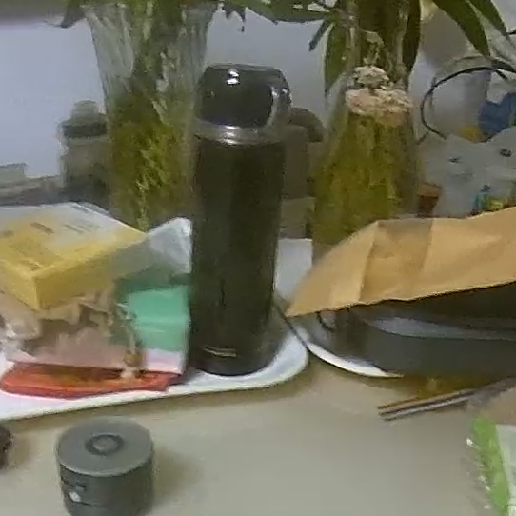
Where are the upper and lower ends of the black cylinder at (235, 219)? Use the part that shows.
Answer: (245, 65) and (225, 375)
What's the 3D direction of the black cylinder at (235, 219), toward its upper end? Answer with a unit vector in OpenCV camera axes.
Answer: (0.09, -0.92, -0.38)
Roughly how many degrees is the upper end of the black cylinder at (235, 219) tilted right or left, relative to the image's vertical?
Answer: Right by 4°
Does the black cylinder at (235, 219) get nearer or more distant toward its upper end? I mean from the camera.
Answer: Nearer
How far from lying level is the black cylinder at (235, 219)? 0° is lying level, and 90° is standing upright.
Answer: 88°
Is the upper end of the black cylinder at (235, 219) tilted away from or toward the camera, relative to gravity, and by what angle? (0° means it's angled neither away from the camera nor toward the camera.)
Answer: Toward by 2°
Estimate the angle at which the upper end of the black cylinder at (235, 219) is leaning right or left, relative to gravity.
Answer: Right by 1°
